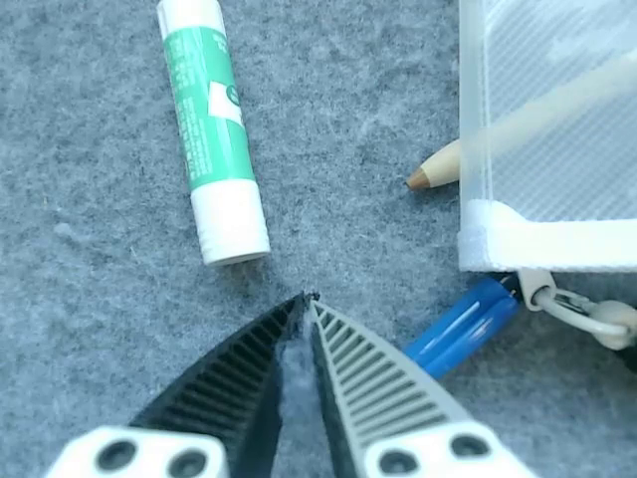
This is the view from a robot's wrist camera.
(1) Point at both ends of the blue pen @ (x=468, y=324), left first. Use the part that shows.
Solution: (x=418, y=368) and (x=519, y=279)
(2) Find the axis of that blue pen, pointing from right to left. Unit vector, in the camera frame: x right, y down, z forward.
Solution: [-0.74, 0.67, 0.03]
